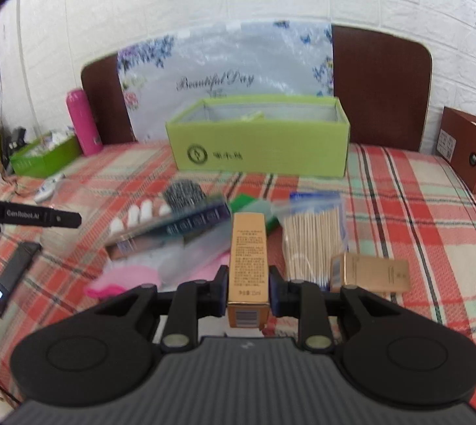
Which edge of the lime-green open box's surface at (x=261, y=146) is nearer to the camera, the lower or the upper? upper
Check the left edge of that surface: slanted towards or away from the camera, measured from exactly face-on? away
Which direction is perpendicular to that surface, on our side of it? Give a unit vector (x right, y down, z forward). x=-0.25, y=0.67, z=-0.70
